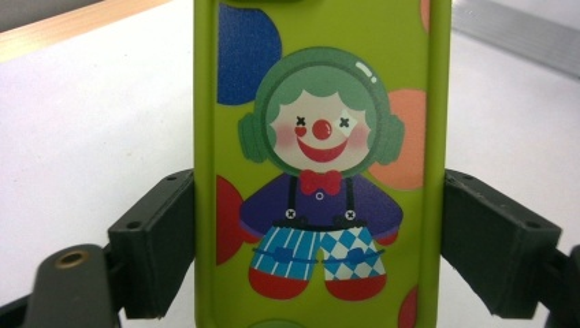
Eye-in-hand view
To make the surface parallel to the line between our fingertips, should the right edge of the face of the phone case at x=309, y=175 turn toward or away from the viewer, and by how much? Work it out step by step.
Normal (right, down, forward): x=-0.01, y=0.08, z=-1.00
Line between the fingertips: x=1.00, y=0.00, z=0.00
Result: 0°

